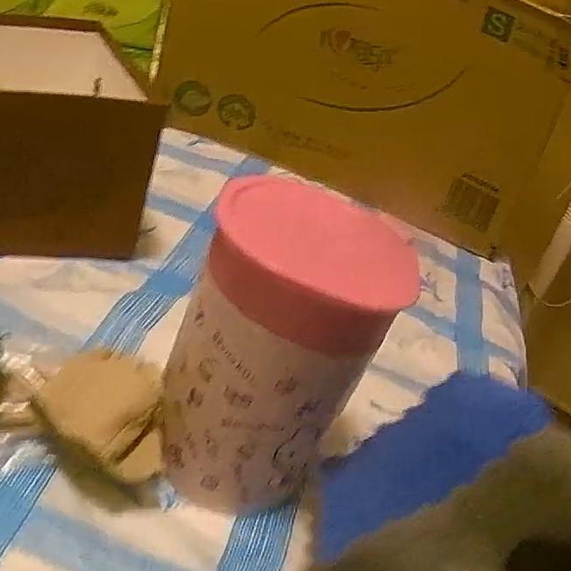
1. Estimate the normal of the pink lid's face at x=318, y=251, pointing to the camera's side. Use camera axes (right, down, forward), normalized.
x=0.35, y=-0.78, z=-0.52
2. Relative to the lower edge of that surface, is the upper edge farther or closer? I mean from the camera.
Farther.
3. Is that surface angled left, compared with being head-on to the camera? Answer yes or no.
No.
